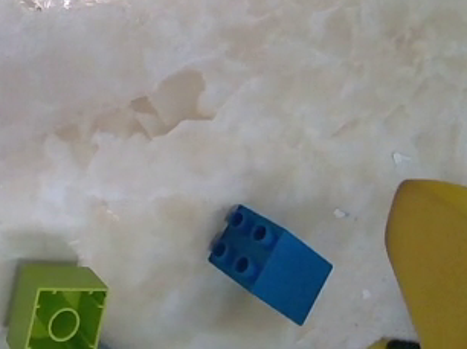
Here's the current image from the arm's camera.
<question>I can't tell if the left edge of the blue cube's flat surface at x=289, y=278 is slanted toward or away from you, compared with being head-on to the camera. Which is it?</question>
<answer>toward</answer>
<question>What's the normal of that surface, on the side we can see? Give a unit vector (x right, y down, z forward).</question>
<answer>x=0.61, y=0.28, z=-0.74</answer>
